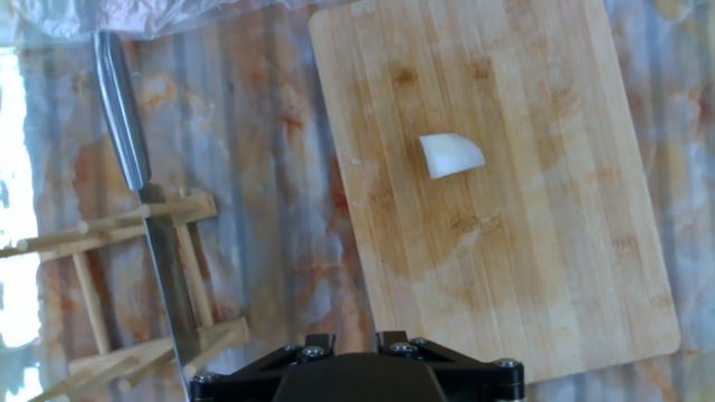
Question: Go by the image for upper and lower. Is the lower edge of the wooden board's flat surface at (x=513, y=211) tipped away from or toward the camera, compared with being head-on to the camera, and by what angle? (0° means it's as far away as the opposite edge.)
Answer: 0 degrees

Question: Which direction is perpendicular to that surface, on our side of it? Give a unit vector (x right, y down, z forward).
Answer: [-0.06, -0.01, -1.00]

